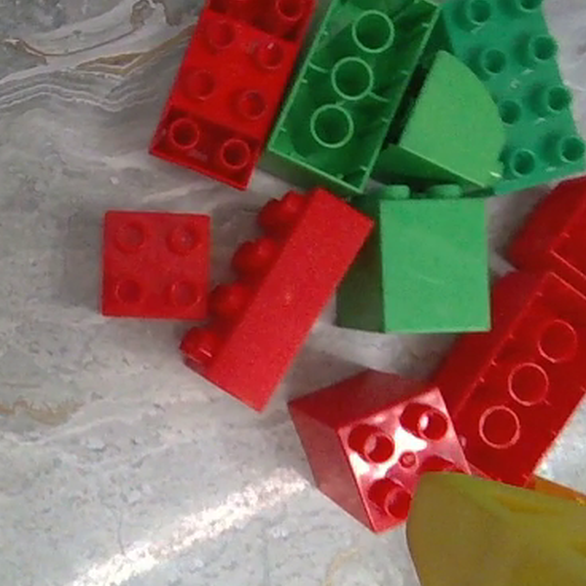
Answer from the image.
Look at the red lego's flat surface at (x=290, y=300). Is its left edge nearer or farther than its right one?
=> Nearer.
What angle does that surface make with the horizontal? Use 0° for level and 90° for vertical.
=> 2 degrees.
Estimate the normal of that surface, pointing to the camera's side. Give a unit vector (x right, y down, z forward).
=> x=0.34, y=0.04, z=-0.94
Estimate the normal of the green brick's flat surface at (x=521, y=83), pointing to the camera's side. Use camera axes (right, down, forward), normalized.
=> x=0.35, y=0.01, z=-0.94
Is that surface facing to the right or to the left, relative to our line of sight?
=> To the right.
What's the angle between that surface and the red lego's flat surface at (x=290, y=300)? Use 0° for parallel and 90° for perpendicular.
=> 2 degrees.
